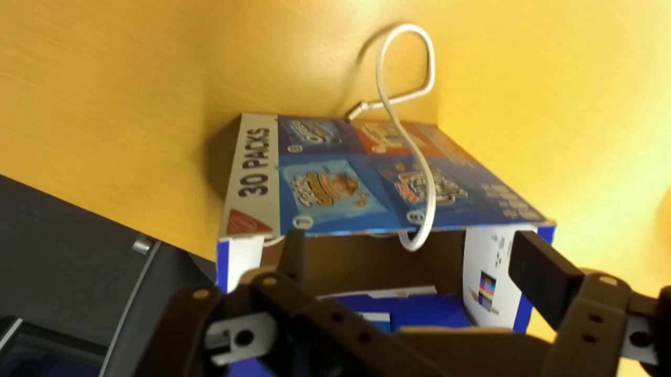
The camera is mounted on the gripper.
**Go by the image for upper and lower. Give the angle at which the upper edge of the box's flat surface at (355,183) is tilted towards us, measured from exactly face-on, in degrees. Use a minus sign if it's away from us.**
-61

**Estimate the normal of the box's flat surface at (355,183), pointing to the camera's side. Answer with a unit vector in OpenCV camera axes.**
x=0.06, y=-0.86, z=-0.50

